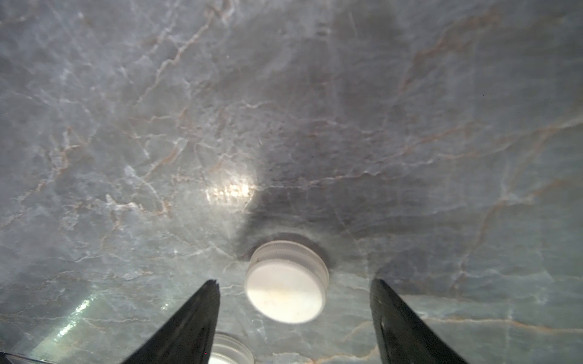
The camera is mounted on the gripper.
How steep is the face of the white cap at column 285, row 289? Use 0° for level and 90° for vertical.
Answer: 3°
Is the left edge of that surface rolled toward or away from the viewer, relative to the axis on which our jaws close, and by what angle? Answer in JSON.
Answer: {"direction": "away", "degrees": 9}
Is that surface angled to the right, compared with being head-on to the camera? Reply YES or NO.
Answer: NO
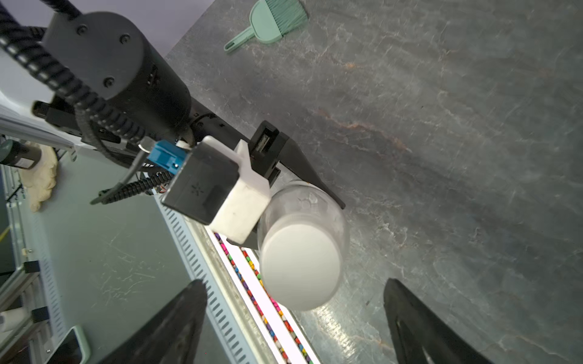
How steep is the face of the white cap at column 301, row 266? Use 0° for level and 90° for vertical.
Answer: 26°
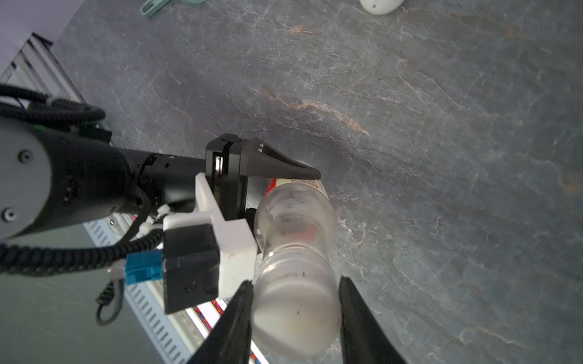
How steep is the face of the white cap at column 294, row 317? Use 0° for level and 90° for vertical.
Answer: 14°
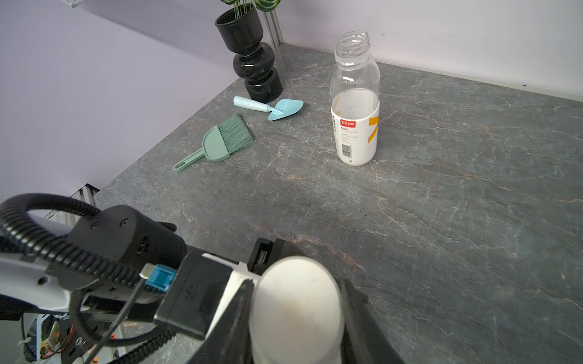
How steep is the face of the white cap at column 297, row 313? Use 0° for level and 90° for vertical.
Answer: 15°
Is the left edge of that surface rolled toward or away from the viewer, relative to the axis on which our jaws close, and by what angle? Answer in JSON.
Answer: {"direction": "none", "degrees": 0}
